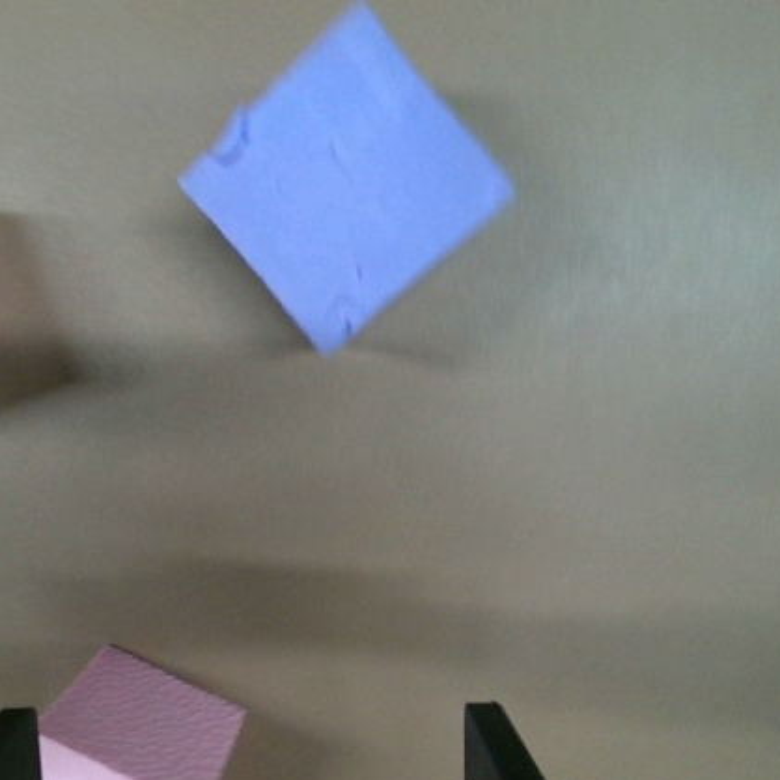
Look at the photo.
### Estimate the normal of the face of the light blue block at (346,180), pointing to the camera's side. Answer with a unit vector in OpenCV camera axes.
[-0.02, 0.11, -0.99]

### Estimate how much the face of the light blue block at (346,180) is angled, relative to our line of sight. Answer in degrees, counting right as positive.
-5

